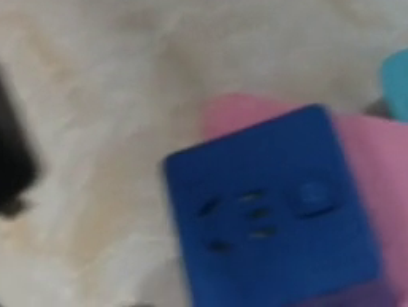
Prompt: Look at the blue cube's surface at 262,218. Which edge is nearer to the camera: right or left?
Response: right

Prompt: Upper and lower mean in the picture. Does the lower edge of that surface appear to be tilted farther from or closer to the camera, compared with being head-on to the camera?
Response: closer

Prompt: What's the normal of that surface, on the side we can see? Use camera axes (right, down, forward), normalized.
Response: (-0.24, -0.38, -0.89)

